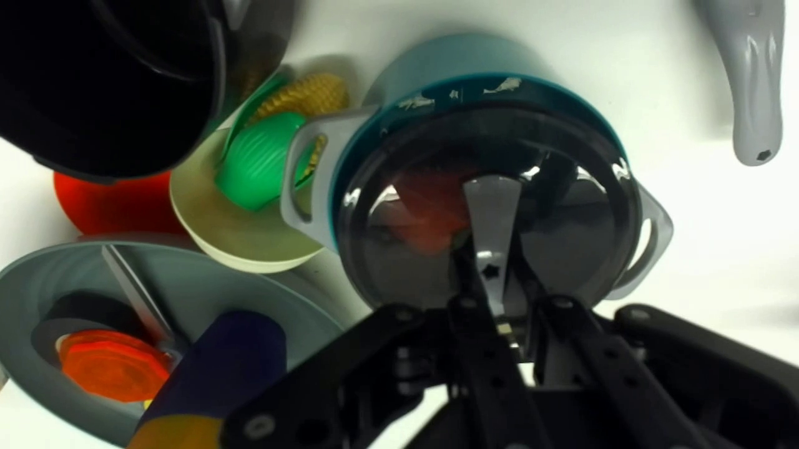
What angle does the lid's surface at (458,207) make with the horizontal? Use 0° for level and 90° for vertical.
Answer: 4 deg.
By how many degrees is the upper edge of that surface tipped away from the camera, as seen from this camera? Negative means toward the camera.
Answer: -28
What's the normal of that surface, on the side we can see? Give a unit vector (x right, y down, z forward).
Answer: [-0.03, 0.50, -0.87]
